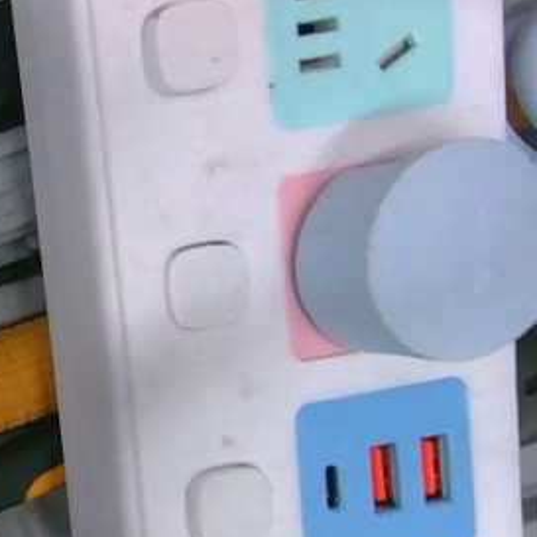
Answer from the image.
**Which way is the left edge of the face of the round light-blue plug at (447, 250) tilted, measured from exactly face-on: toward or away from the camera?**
toward

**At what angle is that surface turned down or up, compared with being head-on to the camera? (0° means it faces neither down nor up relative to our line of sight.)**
0 degrees

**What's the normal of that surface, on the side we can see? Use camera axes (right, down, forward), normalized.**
(0.61, 0.00, -0.79)

